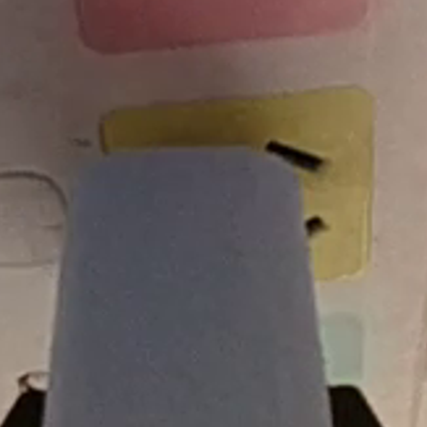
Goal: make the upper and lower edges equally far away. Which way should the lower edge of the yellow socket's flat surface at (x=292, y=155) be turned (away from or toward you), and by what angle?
Turn it toward me by 39°.
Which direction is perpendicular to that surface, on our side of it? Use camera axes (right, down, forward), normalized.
[0.06, 0.68, -0.73]
